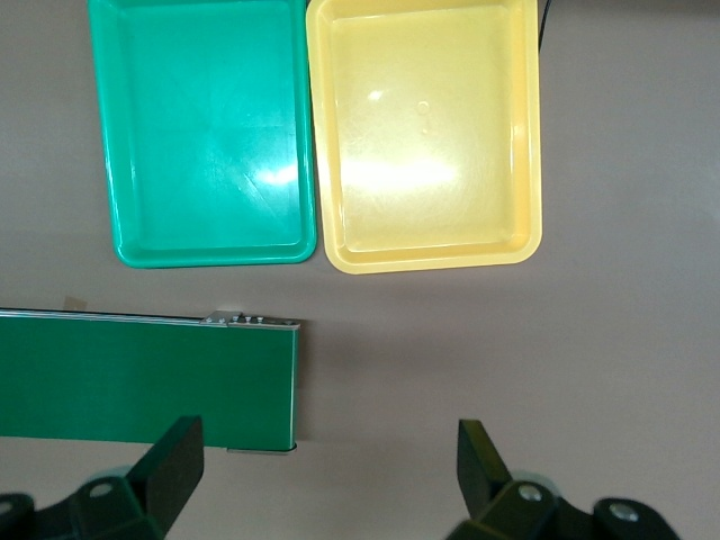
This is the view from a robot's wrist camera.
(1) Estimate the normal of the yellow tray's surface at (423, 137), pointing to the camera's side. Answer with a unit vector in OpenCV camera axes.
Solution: [-0.01, 0.12, -0.99]
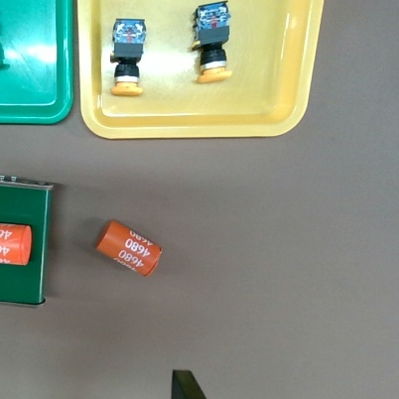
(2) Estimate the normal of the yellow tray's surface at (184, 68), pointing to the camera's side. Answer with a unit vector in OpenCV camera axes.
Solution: [0.22, 0.22, -0.95]
